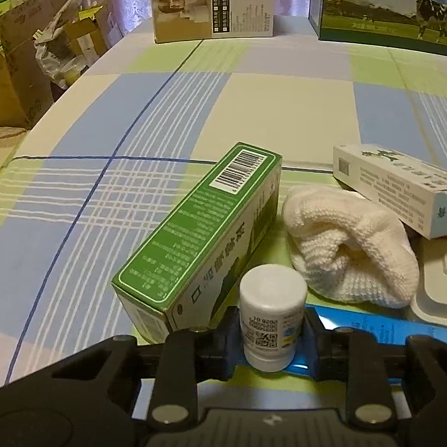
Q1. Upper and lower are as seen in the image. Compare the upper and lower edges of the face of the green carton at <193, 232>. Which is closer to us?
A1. lower

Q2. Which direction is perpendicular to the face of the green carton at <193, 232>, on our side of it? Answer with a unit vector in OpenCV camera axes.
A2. [-0.03, -0.67, -0.74]

